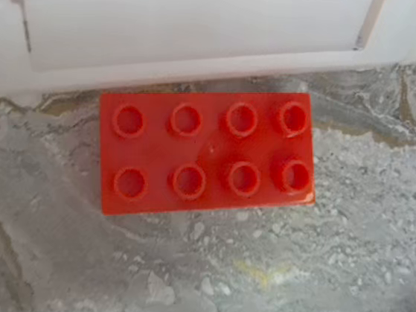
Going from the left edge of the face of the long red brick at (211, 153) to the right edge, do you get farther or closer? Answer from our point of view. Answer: farther
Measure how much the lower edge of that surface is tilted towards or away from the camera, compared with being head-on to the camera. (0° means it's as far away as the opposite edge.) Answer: towards the camera by 2 degrees
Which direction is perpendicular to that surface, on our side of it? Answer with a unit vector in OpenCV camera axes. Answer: (0.25, -0.04, -0.97)
